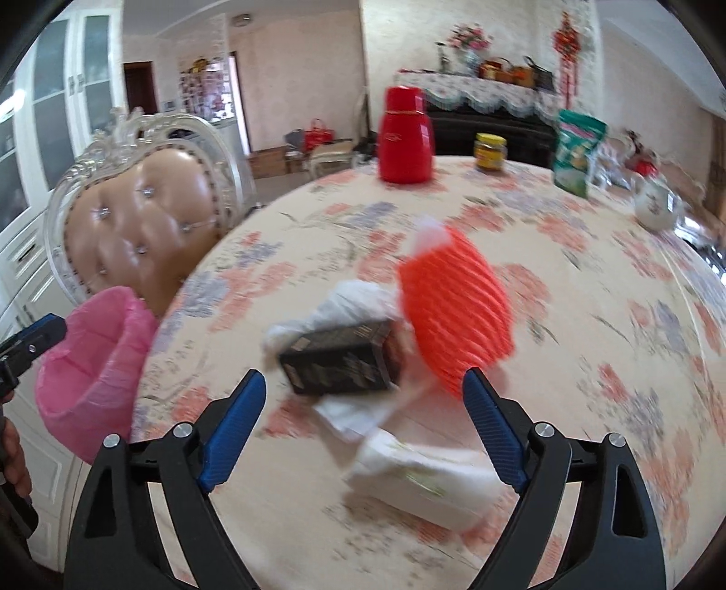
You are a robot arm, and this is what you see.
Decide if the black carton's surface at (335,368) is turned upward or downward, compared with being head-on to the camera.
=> downward
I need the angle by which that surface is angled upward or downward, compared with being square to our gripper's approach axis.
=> 6 degrees downward
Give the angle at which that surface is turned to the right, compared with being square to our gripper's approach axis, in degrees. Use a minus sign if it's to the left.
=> -19
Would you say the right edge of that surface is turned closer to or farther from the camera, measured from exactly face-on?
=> closer to the camera
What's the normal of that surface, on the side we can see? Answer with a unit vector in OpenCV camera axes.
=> [-0.32, 0.32, -0.89]
